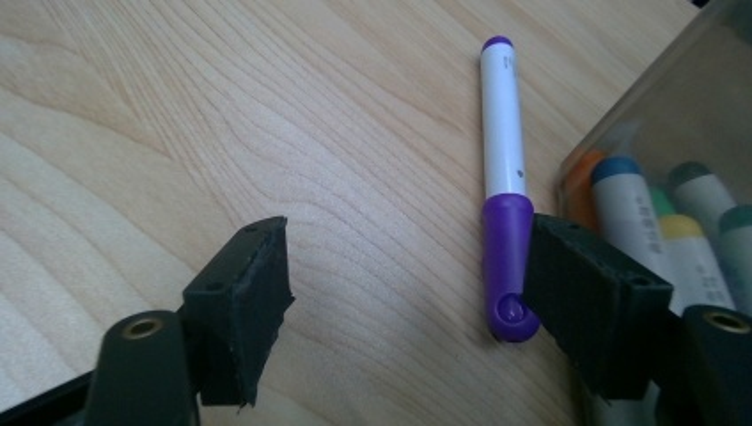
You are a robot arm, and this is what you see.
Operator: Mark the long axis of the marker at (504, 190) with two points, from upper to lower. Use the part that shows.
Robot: (501, 35) and (506, 340)
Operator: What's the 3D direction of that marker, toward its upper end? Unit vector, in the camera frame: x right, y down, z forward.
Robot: x=0.15, y=-0.85, z=0.50
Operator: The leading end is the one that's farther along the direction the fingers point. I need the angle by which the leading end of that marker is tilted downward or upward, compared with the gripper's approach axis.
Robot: 42 degrees upward.
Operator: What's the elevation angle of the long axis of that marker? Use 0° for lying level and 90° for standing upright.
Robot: 1 degree.
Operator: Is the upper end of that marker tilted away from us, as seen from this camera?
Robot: Yes.
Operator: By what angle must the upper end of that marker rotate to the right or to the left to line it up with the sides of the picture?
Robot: Turn it 1 degree to the right.
